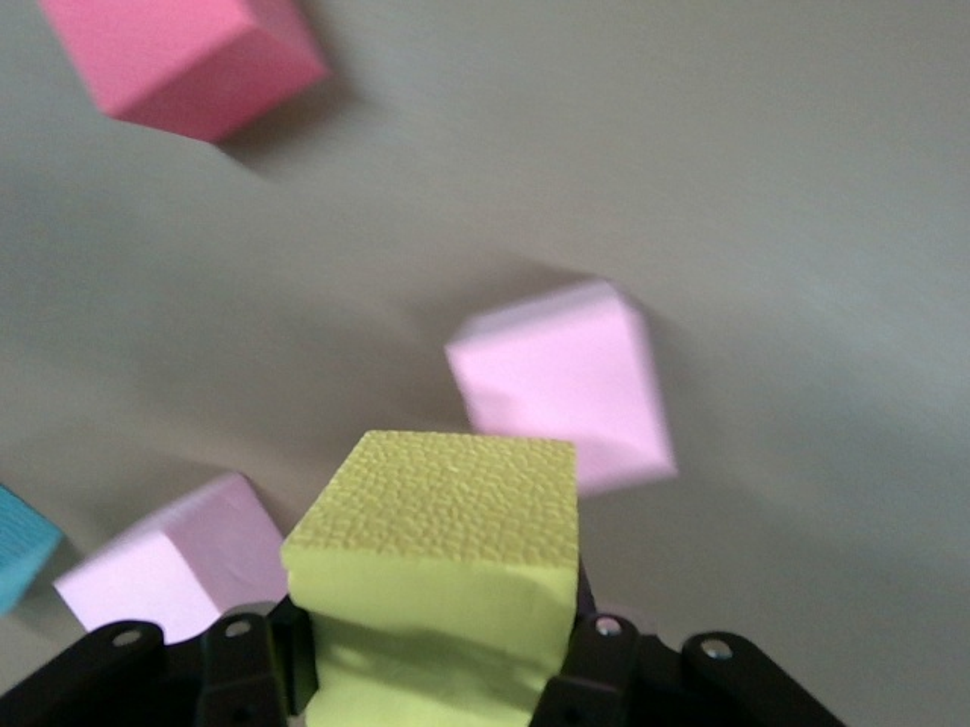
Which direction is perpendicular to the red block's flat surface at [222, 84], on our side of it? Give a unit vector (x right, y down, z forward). [0.44, 0.89, 0.12]
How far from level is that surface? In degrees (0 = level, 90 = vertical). 87 degrees
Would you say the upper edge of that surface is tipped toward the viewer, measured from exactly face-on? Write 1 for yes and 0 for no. 1
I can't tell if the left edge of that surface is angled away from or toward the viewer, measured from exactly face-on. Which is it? Toward the viewer
